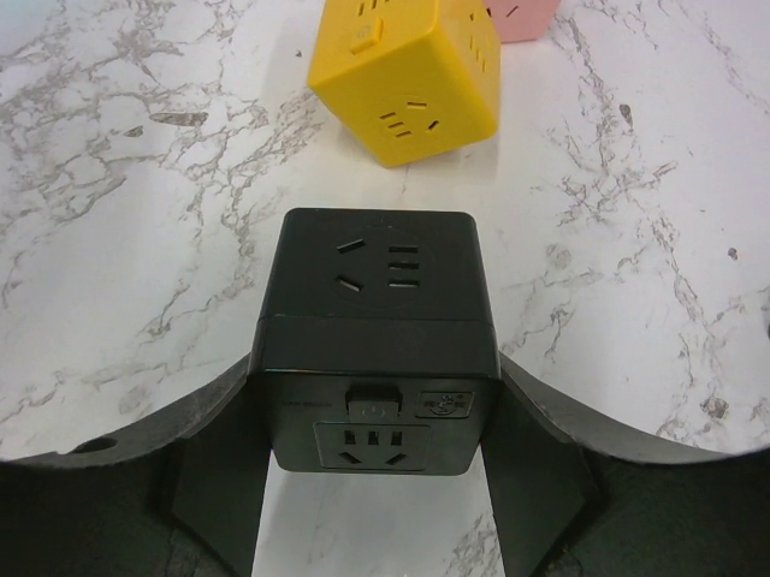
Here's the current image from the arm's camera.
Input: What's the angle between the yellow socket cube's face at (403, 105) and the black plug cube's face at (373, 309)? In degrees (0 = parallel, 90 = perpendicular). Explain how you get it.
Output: Normal (right, down, forward): (-0.10, 0.92, -0.37)
Other normal: (0.03, -0.61, -0.79)
Result: 74 degrees
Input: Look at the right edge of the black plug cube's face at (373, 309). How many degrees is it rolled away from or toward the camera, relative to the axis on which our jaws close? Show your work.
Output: Normal (right, down, forward): (0.03, -0.61, -0.79)
Line between the fingertips: (1.00, -0.01, 0.01)
Result: away by 2 degrees
